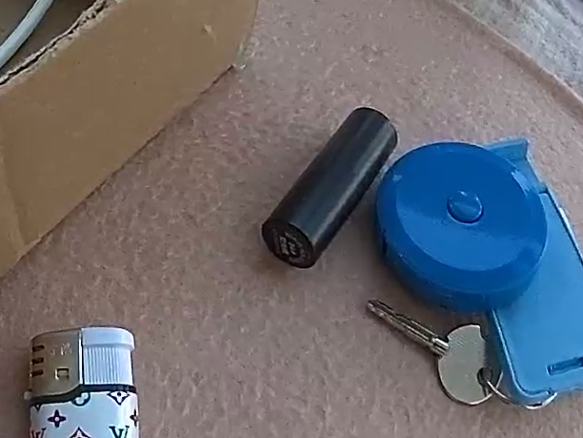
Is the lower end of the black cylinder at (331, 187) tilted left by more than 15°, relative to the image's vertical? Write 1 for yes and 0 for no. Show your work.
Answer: Ends: lower (277, 257); upper (384, 116)
Result: 1
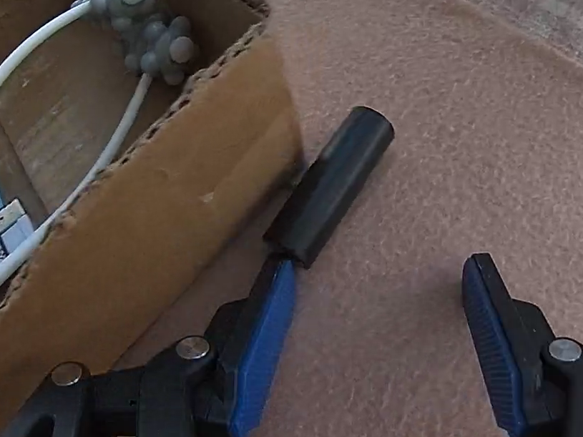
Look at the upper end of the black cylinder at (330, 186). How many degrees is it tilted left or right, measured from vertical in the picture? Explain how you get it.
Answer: Ends: upper (382, 115); lower (280, 258)
Result: right by 36°
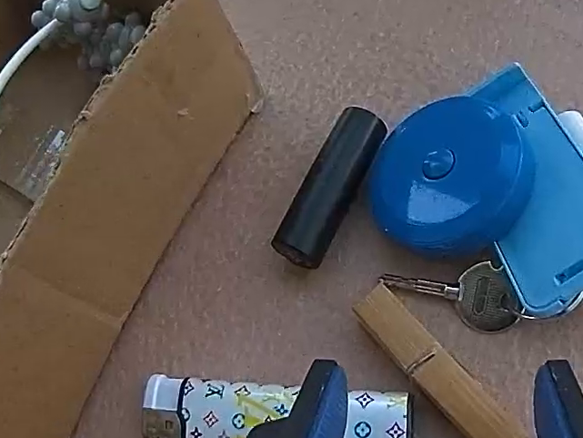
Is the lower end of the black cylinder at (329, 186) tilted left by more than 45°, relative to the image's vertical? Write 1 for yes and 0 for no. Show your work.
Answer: Ends: lower (290, 262); upper (370, 112)
Result: 0
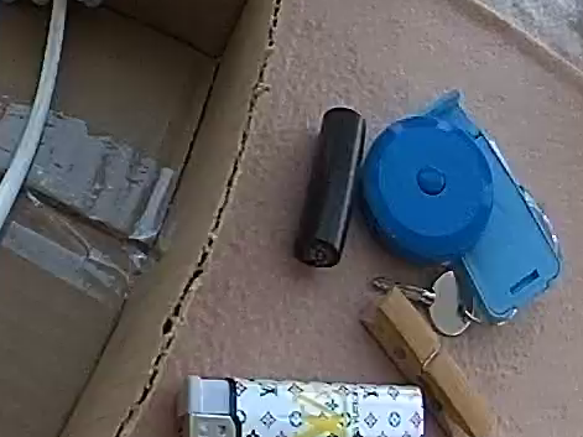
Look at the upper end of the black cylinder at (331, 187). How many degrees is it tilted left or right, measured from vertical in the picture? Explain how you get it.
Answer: Ends: upper (344, 106); lower (314, 267)
Result: right by 11°
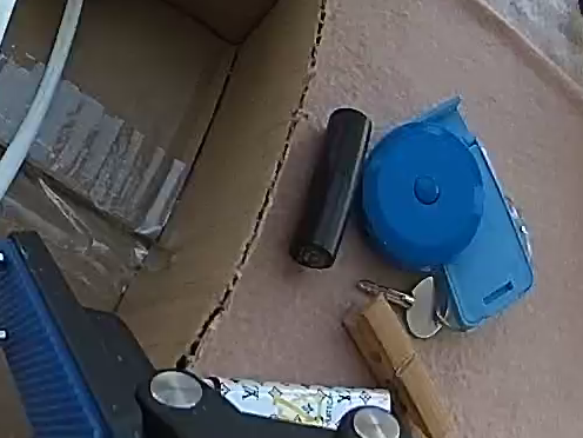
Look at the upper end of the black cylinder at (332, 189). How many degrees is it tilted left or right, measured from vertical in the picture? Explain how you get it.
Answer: Ends: upper (354, 108); lower (305, 268)
Result: right by 17°
